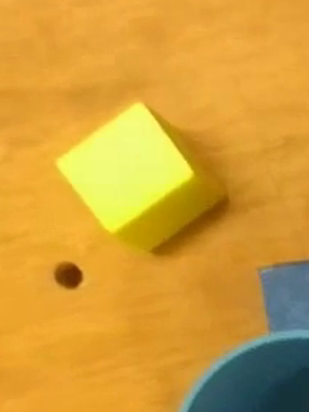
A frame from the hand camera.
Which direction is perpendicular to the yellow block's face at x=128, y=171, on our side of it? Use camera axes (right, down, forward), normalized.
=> [-0.33, -0.11, -0.94]
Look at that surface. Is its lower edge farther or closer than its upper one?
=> closer
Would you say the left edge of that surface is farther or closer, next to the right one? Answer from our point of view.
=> farther
